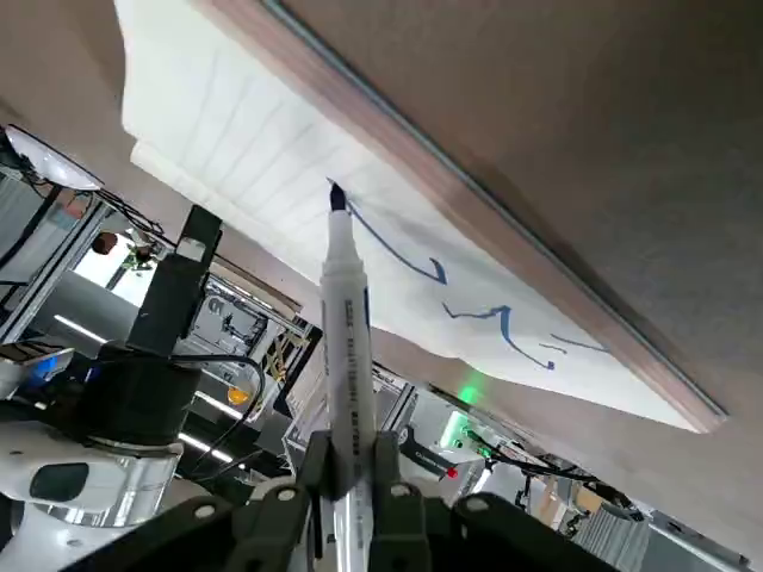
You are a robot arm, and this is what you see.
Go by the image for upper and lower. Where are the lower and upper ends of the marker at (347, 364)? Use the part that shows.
(358, 570) and (338, 181)
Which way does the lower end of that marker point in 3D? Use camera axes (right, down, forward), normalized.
[0.04, 1.00, 0.08]
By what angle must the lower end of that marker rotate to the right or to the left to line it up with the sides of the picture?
turn it 3 deg left
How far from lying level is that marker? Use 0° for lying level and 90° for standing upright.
54 deg
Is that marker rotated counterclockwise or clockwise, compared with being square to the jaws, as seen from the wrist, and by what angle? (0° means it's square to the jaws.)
2 deg CCW
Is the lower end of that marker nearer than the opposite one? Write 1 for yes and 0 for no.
0
